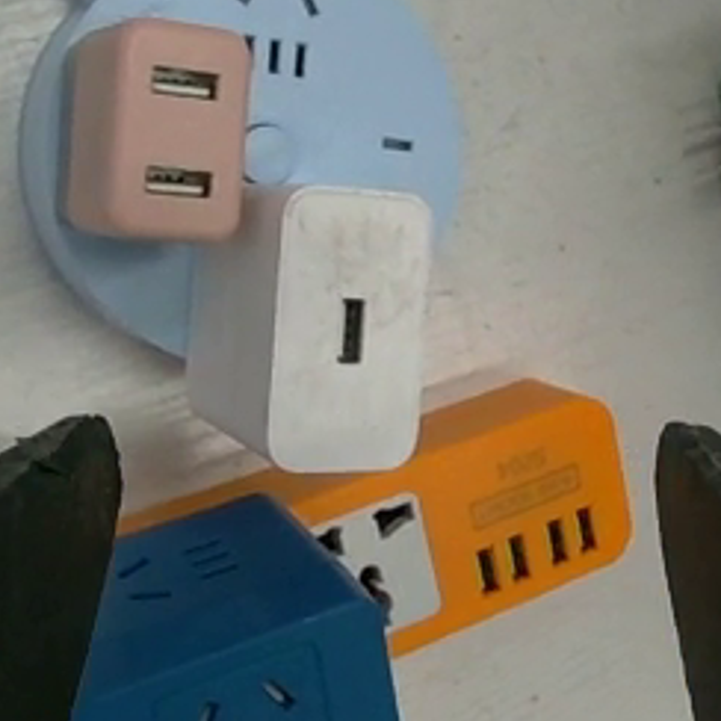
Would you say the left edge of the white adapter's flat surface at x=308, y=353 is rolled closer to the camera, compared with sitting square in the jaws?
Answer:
yes
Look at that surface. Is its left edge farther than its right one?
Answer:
no
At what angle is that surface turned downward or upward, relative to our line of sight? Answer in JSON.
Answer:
{"direction": "down", "degrees": 7}
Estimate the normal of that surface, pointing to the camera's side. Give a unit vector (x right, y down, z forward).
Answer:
[0.41, 0.12, -0.90]
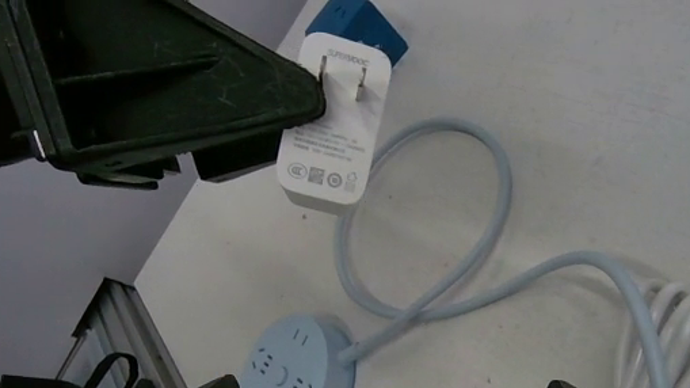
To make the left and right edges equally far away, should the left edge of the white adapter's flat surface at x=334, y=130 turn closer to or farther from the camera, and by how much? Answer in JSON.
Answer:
{"turn": "closer", "degrees": 3}
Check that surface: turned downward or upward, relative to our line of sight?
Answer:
up
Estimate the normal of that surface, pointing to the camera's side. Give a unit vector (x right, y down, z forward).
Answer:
[-0.03, -0.11, -0.99]
